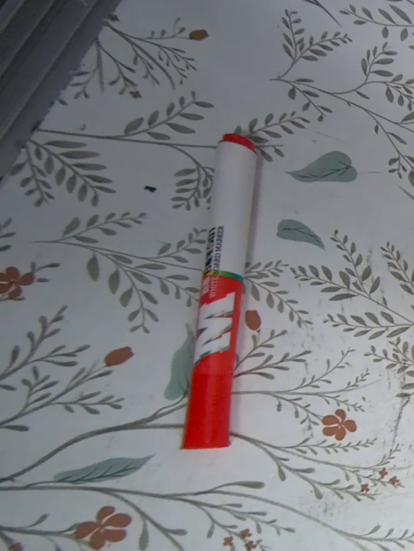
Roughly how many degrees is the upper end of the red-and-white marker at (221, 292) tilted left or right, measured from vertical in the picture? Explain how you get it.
Ends: upper (238, 134); lower (204, 448)
Result: Right by 6°.

